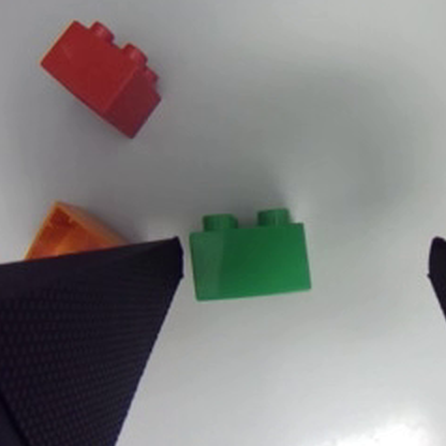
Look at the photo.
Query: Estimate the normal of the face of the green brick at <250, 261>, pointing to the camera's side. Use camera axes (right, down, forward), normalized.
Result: (-0.10, -0.03, -0.99)
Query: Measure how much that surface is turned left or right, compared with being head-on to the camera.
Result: 2 degrees left
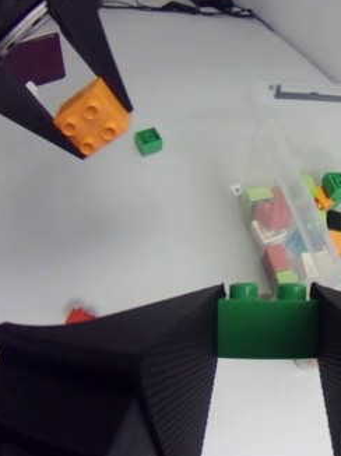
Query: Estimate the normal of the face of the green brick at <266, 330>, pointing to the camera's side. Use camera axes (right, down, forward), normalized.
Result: (-0.31, 0.01, -0.95)
